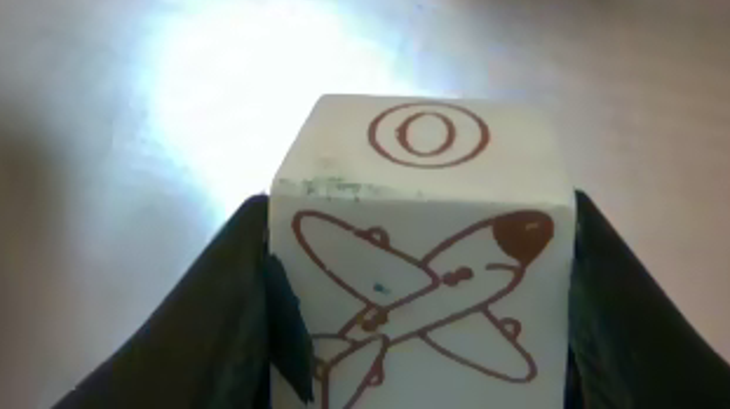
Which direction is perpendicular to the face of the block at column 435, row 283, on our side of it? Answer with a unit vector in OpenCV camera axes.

(-0.04, 0.46, -0.89)

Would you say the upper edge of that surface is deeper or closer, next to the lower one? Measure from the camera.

closer

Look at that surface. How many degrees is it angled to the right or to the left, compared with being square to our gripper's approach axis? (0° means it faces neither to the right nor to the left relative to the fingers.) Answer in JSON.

{"direction": "right", "degrees": 1}

